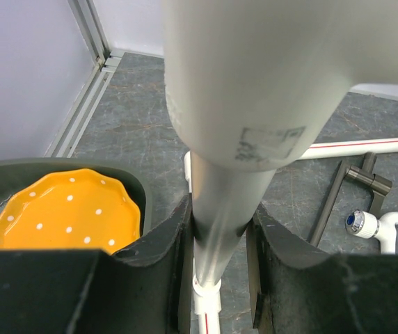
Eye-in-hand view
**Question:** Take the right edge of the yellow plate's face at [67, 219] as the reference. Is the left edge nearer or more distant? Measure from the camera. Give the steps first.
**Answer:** Normal (right, down, forward): x=-0.08, y=-0.39, z=-0.92
Result: More distant.

